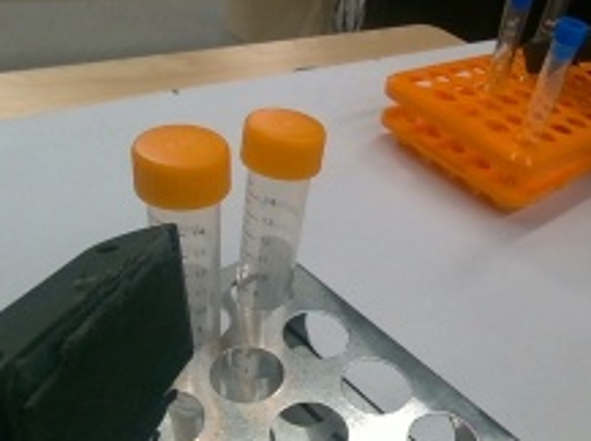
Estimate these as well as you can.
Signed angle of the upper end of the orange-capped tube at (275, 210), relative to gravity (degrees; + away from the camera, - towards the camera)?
3

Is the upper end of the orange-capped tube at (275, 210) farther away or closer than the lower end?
Closer

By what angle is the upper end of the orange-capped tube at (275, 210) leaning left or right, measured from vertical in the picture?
8° right

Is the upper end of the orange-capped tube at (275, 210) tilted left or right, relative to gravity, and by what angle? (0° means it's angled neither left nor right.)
2° right

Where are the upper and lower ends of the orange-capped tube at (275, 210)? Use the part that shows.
(289, 110) and (261, 310)

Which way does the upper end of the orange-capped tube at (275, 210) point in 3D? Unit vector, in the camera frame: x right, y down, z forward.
(0.13, -0.83, -0.55)

